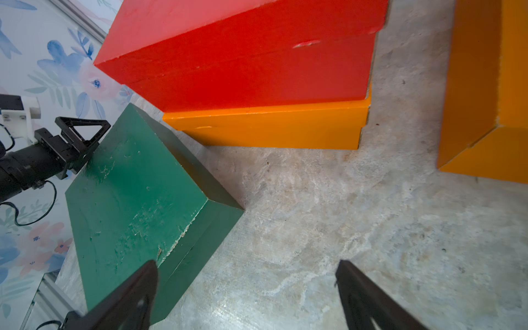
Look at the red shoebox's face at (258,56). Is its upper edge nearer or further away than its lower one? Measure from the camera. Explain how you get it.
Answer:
Normal (right, down, forward): (-0.20, 0.95, -0.24)
Result: Nearer.
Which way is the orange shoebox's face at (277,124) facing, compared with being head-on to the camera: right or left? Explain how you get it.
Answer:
Normal (right, down, forward): (-0.19, 0.94, -0.27)
Result: Left.
